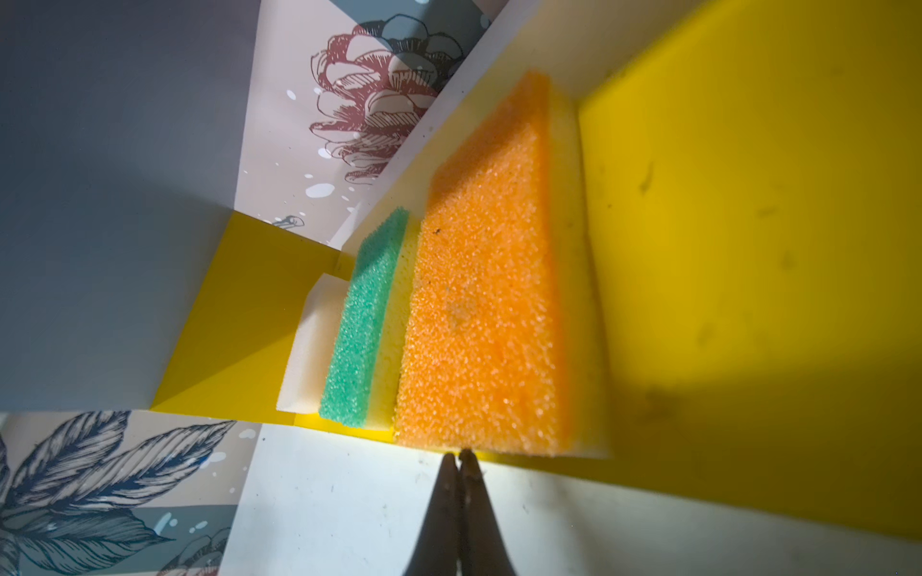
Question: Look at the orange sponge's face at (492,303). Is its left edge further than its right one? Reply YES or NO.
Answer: YES

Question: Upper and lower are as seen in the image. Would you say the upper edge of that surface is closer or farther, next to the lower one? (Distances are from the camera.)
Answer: Farther.

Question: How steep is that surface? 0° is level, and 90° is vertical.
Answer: 2°.

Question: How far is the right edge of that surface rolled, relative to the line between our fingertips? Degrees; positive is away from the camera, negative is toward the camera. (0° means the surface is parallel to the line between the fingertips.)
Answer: -54

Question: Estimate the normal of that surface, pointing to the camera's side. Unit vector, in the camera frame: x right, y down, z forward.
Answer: x=-0.80, y=-0.27, z=-0.53

